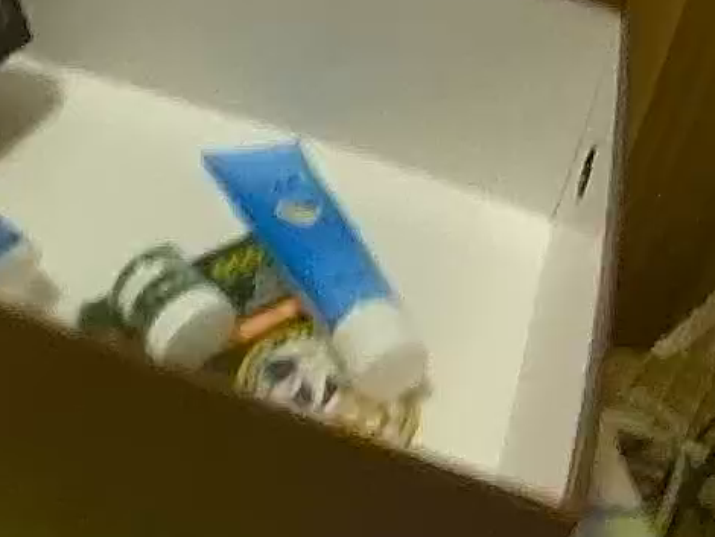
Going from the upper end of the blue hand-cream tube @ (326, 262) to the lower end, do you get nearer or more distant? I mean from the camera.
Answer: Nearer
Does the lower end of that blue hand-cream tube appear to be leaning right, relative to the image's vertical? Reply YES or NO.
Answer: YES
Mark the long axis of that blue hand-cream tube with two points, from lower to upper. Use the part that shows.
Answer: (413, 394) and (234, 132)
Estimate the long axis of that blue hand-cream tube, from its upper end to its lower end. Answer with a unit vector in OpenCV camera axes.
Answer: x=0.40, y=0.55, z=-0.73
